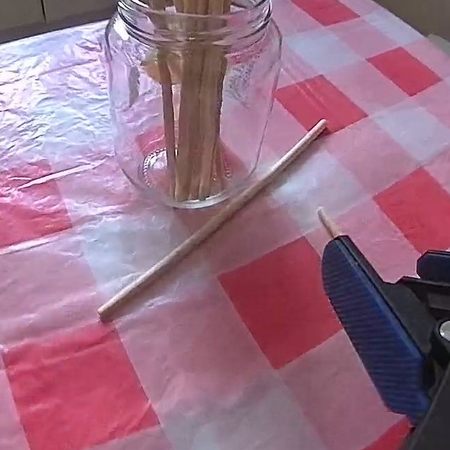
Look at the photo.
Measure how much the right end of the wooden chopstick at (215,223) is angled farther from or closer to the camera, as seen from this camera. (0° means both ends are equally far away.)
farther from the camera by 33°
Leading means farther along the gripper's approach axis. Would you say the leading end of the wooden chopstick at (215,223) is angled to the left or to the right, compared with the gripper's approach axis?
to the right
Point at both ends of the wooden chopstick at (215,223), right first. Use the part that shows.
(326,122) and (97,315)
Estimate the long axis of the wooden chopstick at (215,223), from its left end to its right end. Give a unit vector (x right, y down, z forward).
(0.66, -0.57, 0.49)
